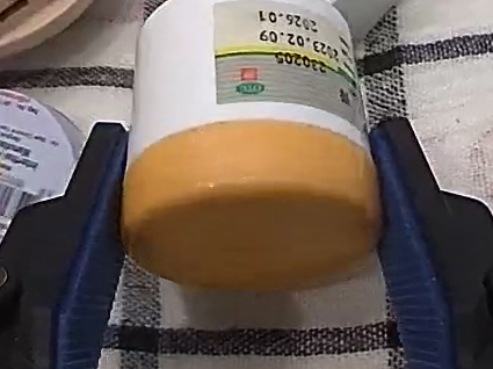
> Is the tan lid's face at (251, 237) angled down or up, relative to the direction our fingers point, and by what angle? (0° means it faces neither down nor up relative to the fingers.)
25° down
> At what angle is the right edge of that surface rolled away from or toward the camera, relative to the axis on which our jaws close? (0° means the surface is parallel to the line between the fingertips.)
1° away from the camera
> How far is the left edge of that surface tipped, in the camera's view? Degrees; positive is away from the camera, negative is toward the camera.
-4
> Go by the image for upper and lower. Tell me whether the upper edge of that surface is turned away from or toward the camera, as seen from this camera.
Toward the camera
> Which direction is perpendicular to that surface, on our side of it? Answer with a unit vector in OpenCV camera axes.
(0.03, 0.84, -0.53)
